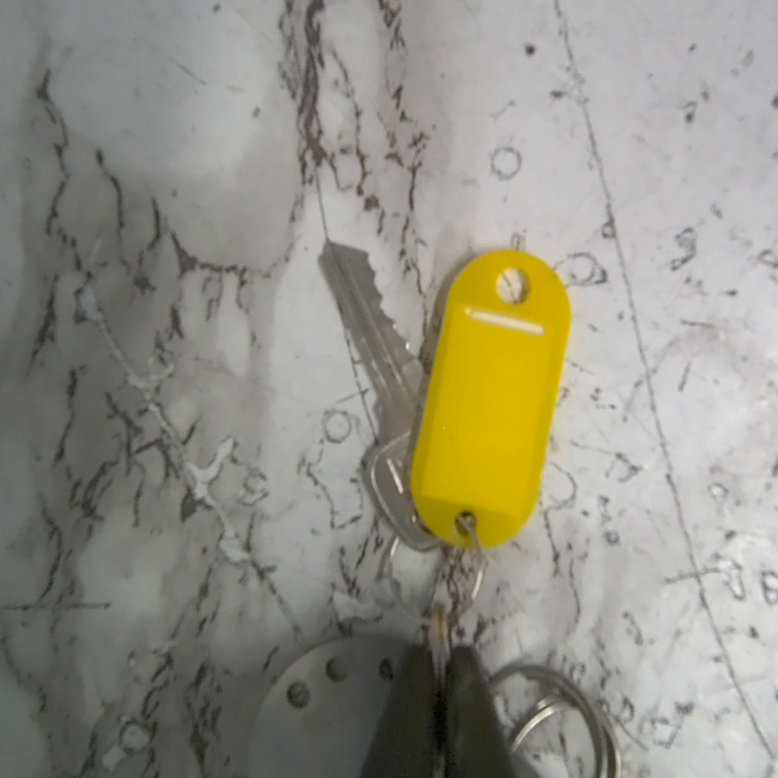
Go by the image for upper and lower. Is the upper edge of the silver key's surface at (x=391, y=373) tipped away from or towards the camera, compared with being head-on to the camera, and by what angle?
away by 2°

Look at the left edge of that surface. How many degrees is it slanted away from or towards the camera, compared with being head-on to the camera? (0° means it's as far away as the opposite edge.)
away by 2°

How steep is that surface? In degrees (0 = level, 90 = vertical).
6°

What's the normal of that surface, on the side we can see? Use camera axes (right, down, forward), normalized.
(-0.05, -0.01, -1.00)

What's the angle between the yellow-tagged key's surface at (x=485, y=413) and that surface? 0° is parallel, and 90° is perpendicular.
3°

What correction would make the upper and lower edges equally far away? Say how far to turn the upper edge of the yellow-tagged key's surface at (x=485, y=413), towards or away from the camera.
turn it away from the camera by 5°

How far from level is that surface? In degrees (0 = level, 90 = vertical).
2°

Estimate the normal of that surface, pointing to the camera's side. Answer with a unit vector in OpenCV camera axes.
(-0.07, 0.04, -1.00)

